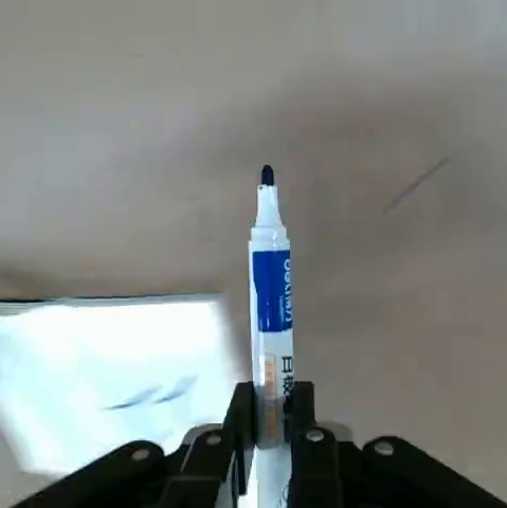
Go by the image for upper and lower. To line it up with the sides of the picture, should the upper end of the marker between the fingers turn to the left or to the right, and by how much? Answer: turn it 1° to the right
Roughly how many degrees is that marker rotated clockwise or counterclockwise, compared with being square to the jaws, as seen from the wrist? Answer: 1° counterclockwise
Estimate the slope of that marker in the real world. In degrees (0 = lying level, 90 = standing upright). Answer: 22°
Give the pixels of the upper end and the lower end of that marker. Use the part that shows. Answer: <268, 165> and <275, 507>
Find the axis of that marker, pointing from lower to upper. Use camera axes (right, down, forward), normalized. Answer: [-0.02, -1.00, -0.02]
